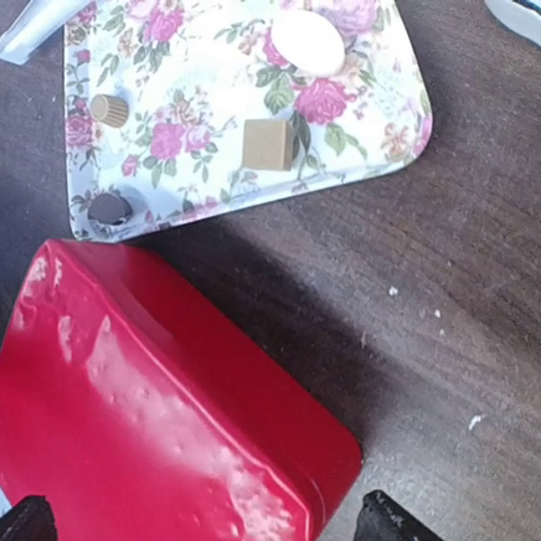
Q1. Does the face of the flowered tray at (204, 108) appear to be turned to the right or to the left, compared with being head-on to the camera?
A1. To the left.

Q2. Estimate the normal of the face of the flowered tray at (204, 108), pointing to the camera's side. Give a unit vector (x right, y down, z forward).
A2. x=-0.43, y=0.00, z=-0.90

